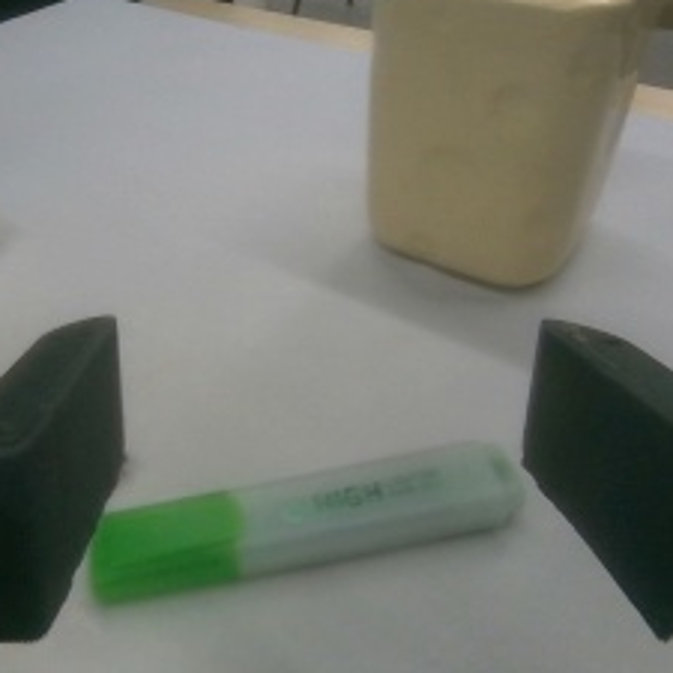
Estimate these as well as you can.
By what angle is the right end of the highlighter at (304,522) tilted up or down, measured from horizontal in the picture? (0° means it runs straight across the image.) Up by 11°
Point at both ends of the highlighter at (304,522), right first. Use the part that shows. (519,478) and (89,566)
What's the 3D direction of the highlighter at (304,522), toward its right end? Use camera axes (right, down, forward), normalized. x=0.97, y=-0.17, z=0.19
